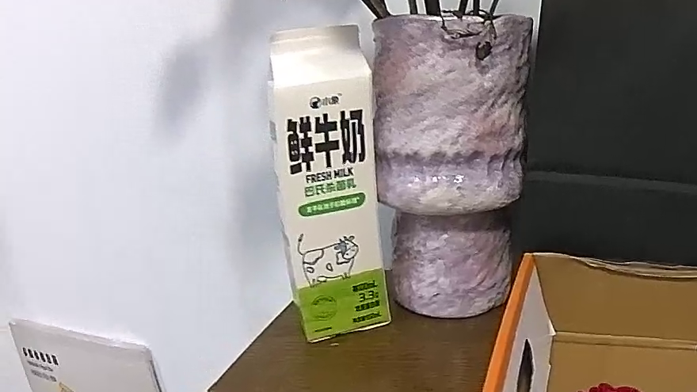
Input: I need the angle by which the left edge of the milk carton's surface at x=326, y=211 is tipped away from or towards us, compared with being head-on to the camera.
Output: towards us by 11°
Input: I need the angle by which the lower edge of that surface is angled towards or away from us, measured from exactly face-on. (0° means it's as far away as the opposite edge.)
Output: away from us by 15°
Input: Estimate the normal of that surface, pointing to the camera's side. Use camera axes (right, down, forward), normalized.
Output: [0.21, 0.24, -0.95]
